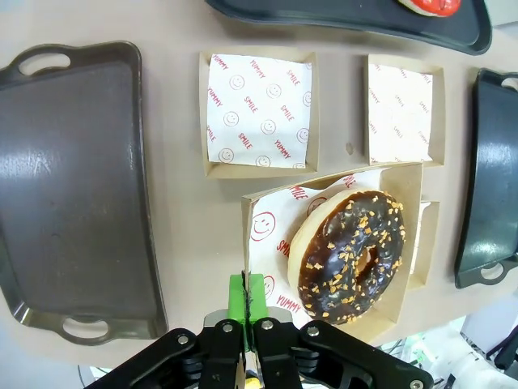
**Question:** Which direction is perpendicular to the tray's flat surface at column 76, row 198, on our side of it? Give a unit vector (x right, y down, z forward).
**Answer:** (0.14, 0.23, -0.96)

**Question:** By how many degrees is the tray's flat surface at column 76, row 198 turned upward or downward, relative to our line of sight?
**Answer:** down by 16°

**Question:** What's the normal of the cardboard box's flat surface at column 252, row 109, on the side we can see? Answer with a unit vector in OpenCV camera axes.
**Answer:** (0.13, 0.20, -0.97)

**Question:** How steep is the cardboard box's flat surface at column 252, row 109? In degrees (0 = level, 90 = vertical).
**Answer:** 2°

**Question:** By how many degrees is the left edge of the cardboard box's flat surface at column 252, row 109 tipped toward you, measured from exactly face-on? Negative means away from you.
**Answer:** 7

